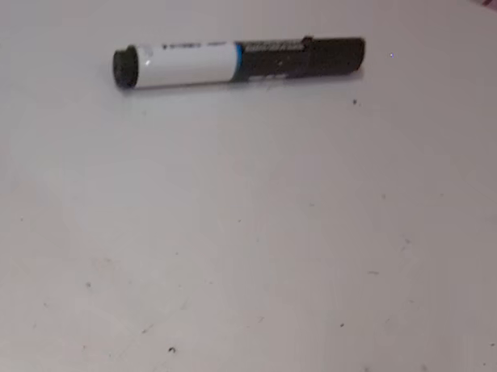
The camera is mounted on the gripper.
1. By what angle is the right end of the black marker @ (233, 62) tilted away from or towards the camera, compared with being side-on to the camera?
away by 31 degrees
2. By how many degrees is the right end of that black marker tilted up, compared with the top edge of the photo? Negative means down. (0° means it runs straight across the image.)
3
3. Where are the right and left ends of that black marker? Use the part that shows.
(363, 55) and (112, 68)
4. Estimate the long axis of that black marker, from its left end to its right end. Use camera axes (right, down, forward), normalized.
[0.85, -0.04, 0.53]
